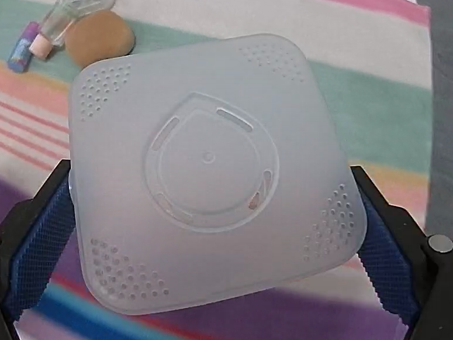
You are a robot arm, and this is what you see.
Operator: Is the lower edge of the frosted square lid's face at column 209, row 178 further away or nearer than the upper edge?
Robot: Nearer
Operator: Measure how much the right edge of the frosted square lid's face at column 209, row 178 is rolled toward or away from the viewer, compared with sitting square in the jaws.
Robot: 1° away
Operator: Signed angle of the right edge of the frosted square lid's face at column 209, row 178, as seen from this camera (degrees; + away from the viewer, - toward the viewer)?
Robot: 2
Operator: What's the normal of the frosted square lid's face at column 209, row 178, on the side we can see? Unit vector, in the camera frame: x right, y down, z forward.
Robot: (0.07, -0.26, -0.96)
